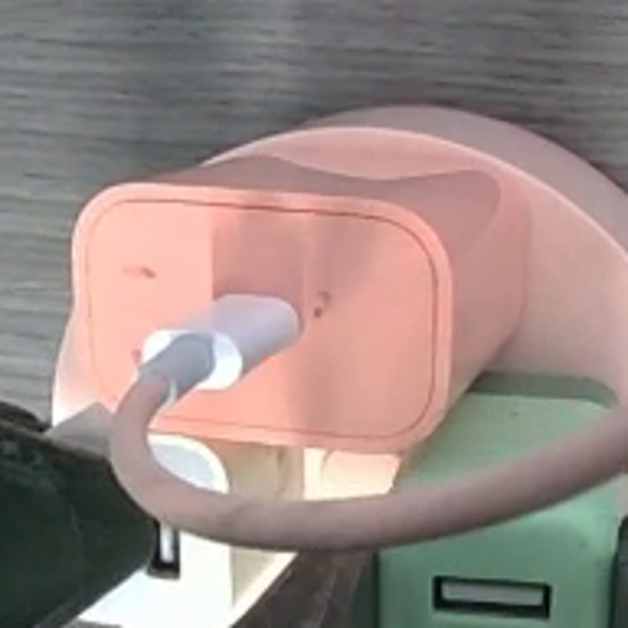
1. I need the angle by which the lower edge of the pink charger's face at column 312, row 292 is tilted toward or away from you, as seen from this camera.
7° away.
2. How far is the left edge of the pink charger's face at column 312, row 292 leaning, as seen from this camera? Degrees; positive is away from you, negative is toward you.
19
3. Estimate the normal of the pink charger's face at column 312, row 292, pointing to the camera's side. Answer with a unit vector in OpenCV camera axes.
(-0.33, 0.13, -0.93)
